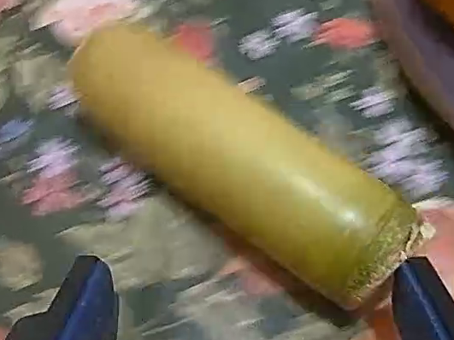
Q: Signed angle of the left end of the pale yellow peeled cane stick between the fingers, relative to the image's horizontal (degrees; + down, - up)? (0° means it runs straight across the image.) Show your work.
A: Ends: left [81, 45]; right [397, 278]
Result: -36
